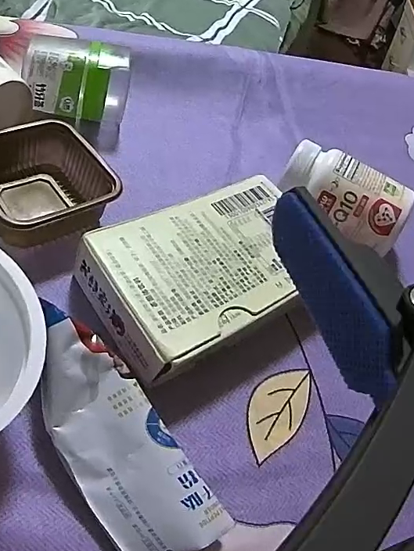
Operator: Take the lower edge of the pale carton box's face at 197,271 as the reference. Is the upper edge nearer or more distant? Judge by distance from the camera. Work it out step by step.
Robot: Normal (right, down, forward): (0.31, -0.58, -0.75)
Result: more distant
